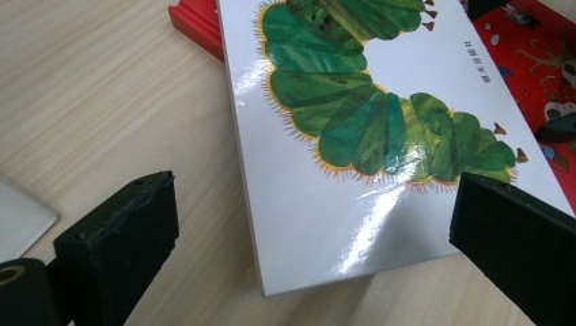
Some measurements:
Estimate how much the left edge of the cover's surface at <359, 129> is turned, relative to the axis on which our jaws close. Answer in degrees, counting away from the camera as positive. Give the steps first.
Normal (right, down, forward): (0.13, -0.38, -0.91)
Line between the fingertips: (1.00, 0.00, 0.00)
Result: -8
